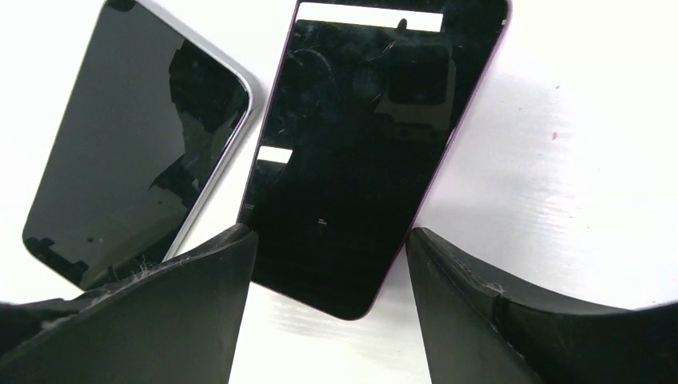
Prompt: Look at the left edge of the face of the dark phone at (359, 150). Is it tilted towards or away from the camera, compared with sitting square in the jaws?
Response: away

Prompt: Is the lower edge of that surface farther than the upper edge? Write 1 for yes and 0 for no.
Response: 1

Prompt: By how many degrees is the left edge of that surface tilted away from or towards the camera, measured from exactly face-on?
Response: away by 5°

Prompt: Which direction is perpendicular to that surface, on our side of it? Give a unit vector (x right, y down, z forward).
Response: x=-0.14, y=0.28, z=-0.95

